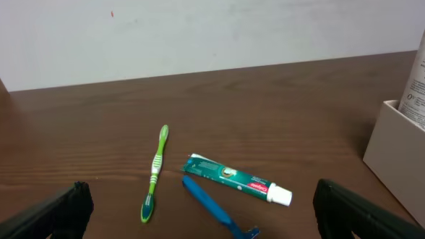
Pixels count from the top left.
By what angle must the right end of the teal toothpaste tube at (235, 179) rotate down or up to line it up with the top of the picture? Turn it 20 degrees up.
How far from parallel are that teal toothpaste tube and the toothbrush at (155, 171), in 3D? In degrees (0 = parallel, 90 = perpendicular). 58 degrees.
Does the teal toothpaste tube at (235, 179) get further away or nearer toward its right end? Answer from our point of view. Nearer.
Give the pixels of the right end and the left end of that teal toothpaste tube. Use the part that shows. (291, 199) and (185, 160)
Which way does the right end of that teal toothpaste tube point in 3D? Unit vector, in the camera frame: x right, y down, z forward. [0.85, 0.20, -0.48]
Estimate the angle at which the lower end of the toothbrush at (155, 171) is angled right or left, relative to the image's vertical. 13 degrees left.
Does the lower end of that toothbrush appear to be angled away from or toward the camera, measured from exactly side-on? Toward.
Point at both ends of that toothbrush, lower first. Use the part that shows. (144, 222) and (165, 124)
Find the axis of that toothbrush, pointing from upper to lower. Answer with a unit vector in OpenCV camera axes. [0.03, 0.58, -0.81]
